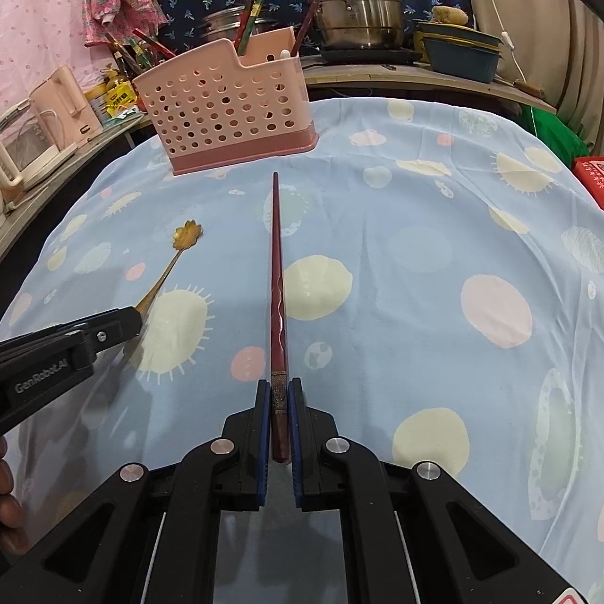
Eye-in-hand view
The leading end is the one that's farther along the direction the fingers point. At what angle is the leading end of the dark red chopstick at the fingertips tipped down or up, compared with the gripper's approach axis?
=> Up by 37°
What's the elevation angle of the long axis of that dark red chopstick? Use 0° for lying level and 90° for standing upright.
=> 3°
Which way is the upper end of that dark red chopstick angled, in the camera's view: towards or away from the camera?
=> Away from the camera
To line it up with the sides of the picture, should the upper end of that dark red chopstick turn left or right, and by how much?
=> Turn it right by 1°
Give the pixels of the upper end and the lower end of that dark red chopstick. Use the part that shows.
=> (275, 173) and (280, 463)
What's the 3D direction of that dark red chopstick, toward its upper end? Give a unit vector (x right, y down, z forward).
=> [-0.06, -0.76, 0.65]
